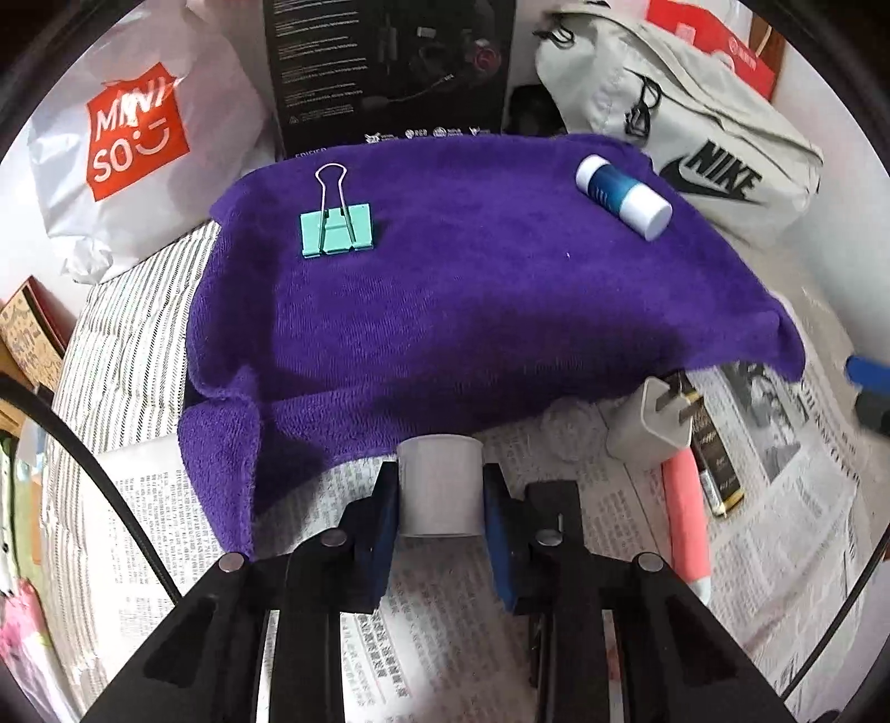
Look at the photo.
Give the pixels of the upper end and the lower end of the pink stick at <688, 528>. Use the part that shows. <674, 452> and <695, 606>
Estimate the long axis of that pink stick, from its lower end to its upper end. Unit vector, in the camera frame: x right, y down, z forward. (0.00, -0.81, 0.59)
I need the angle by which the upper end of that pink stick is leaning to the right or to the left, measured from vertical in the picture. 8° left
